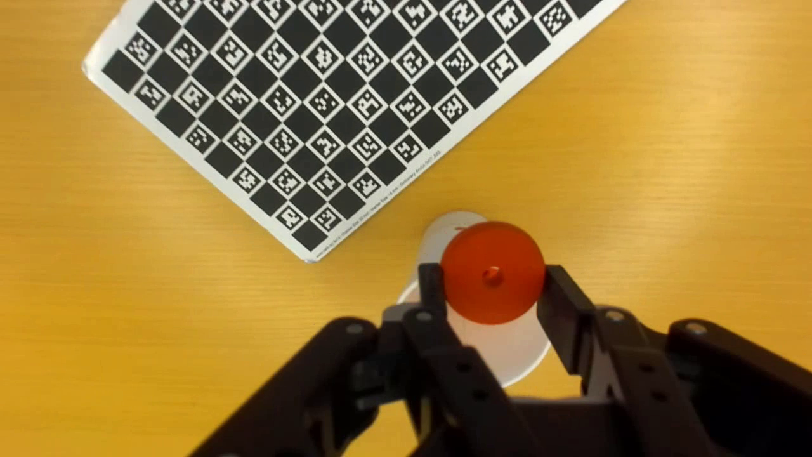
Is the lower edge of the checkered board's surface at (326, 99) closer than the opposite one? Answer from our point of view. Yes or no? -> no
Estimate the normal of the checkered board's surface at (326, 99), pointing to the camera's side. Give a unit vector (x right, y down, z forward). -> (-0.01, 0.45, -0.89)
